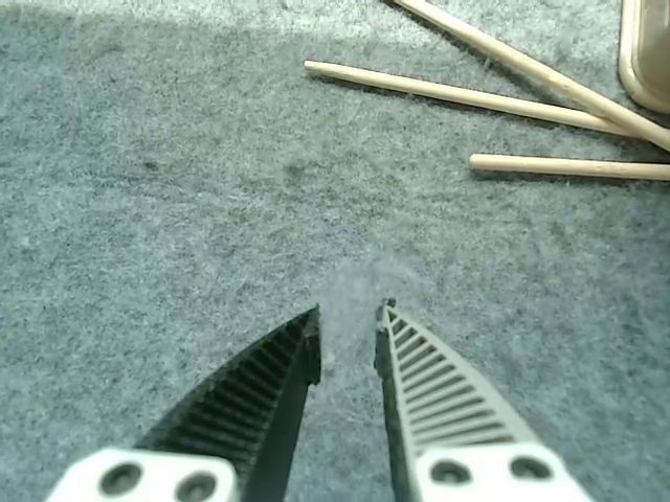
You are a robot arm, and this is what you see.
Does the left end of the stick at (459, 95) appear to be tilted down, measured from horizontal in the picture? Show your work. Ends: left (303, 65); right (634, 130)
Result: No.
